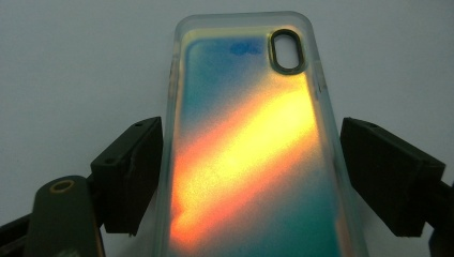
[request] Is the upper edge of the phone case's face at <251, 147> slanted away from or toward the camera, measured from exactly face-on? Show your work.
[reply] Normal (right, down, forward): (-0.01, -0.44, -0.90)
Result: Away from the camera.
